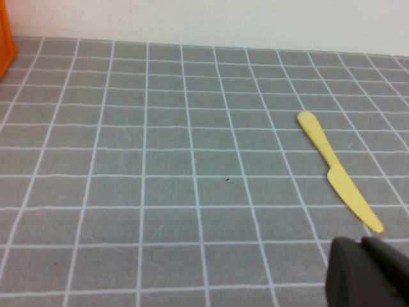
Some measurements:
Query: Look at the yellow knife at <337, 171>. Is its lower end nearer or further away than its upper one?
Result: Nearer.
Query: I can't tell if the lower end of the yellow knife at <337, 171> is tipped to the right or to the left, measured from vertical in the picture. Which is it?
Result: To the right.
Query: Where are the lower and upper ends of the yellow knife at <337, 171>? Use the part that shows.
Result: <375, 235> and <302, 111>
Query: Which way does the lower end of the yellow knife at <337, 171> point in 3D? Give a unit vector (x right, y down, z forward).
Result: (0.18, 0.69, -0.71)
